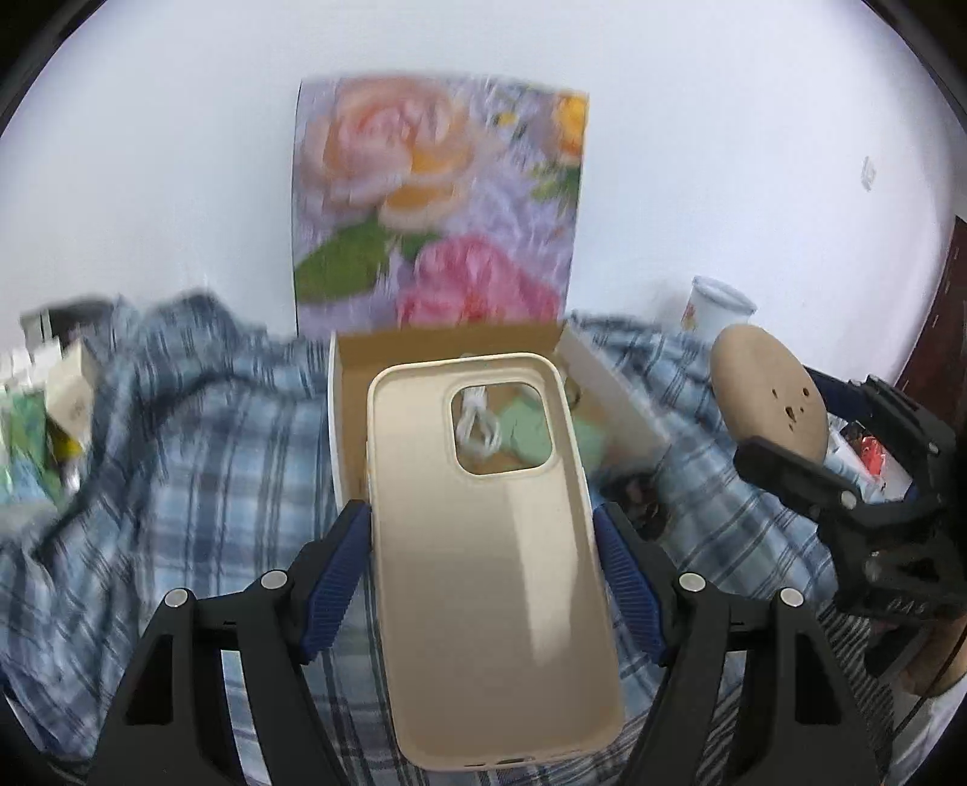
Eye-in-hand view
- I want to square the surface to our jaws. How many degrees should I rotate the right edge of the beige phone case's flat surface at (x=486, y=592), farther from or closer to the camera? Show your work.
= Normal (right, down, forward): x=0.03, y=-0.56, z=-0.83
Line between the fingertips: x=1.00, y=0.01, z=0.01
Result: turn it closer to the camera by 1°
